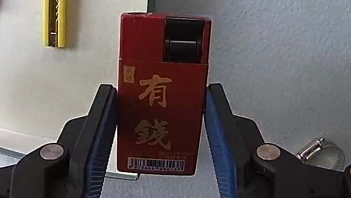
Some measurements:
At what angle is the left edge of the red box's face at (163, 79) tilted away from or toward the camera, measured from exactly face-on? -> 0 degrees
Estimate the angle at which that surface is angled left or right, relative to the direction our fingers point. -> Left by 1 degree
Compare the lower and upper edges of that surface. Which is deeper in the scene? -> Lower
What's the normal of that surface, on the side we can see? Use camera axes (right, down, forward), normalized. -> (0.03, 0.35, -0.94)
